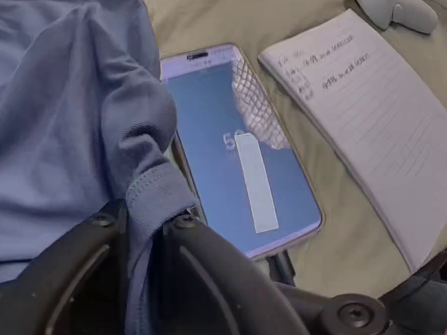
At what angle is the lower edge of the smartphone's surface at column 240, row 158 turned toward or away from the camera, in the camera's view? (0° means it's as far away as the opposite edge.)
Toward the camera by 20 degrees.
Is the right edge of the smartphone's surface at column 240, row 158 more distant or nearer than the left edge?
More distant.
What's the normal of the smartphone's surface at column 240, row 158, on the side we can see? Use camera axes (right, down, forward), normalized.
x=0.20, y=-0.30, z=-0.93
